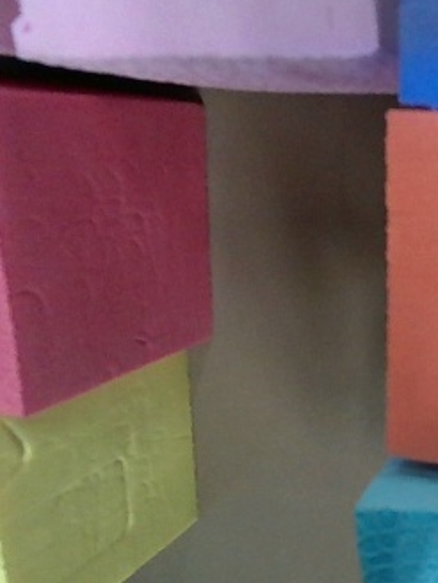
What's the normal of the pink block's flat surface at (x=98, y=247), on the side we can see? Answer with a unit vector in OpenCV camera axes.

(0.83, 0.15, -0.54)

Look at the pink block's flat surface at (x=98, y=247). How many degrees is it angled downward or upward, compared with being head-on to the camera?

11° down.

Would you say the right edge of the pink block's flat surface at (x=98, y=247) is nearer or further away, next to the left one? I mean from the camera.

Further away.

